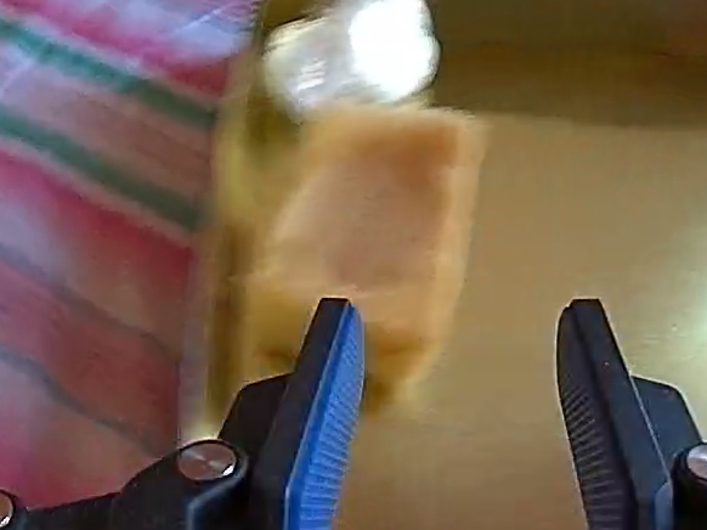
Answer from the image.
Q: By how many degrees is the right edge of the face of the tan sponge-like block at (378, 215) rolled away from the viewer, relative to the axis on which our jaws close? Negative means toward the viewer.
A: 6
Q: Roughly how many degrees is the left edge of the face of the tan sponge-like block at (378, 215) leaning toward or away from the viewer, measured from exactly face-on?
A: toward the viewer by 2 deg
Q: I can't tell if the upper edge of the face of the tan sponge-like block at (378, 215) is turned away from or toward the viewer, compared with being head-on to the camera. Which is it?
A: away from the viewer
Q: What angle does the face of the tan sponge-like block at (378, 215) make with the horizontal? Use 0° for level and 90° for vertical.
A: 6 deg
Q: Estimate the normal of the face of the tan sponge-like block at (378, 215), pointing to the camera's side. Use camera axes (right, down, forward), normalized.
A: [0.00, -0.42, -0.91]
